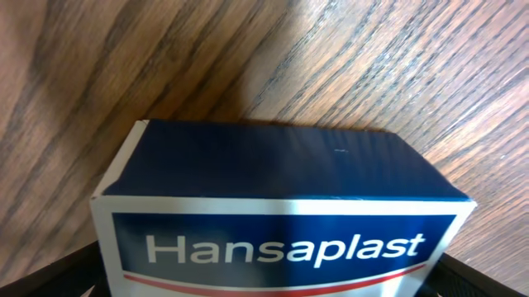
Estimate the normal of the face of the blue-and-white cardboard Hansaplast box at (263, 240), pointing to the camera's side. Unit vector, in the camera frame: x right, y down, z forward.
(0.14, 0.48, -0.87)

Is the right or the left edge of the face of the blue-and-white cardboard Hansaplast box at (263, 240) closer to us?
left

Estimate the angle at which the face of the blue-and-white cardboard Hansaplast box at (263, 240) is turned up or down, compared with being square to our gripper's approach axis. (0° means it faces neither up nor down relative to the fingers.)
3 degrees down

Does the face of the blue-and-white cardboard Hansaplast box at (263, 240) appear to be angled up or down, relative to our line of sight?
down

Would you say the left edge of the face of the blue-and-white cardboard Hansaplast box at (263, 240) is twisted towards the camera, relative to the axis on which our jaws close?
yes

